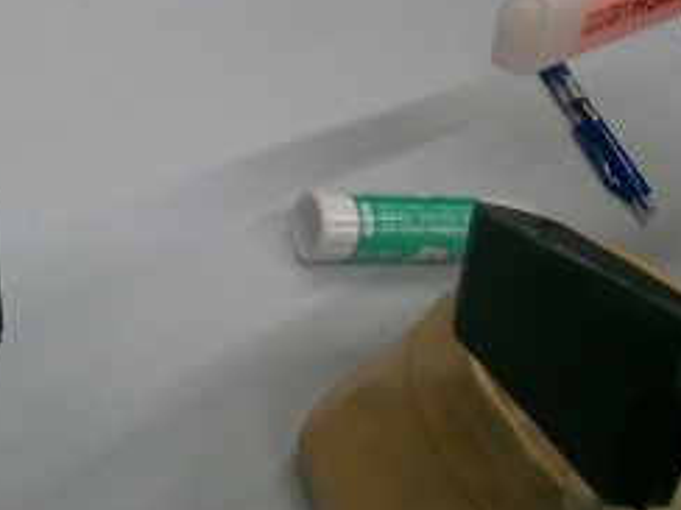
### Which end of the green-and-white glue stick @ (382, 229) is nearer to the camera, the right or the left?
Left.

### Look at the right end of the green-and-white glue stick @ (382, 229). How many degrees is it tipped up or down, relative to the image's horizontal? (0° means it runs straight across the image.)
2° down.

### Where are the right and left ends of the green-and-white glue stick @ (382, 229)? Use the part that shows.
(477, 231) and (294, 226)

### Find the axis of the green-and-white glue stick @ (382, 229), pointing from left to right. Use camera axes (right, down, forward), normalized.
x=0.87, y=0.01, z=0.49

